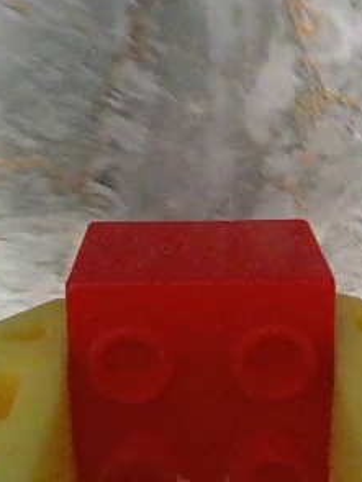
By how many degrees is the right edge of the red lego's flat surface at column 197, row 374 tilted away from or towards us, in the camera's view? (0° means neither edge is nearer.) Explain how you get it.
Normal (right, down, forward): [0.00, 0.28, -0.96]
Result: 1 degree away
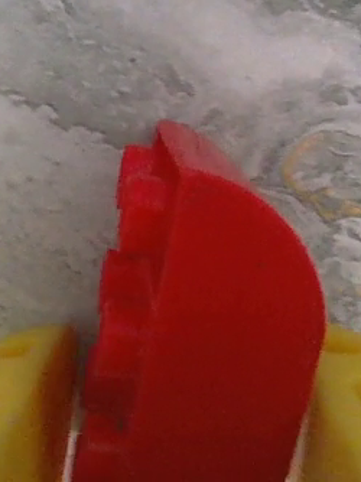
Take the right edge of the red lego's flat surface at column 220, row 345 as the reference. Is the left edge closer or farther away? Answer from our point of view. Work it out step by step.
Normal (right, down, forward): [0.10, 0.34, -0.94]
Result: closer
